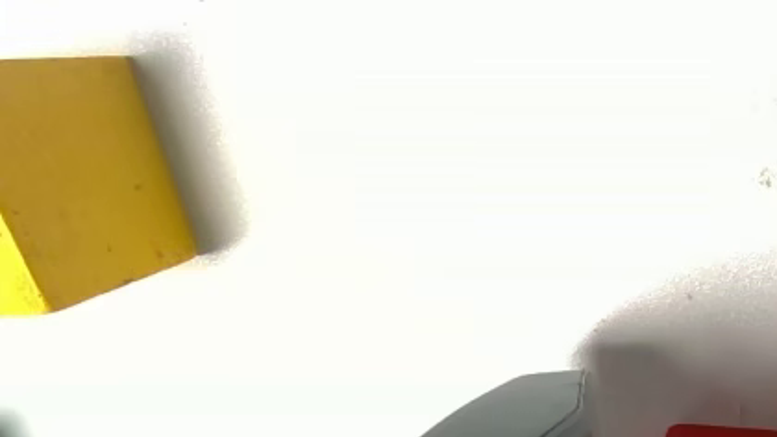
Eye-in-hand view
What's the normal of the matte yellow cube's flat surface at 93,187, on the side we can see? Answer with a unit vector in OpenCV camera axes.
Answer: x=0.87, y=-0.09, z=-0.49
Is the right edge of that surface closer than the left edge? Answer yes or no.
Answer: no
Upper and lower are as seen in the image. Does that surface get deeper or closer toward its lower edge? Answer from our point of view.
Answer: closer
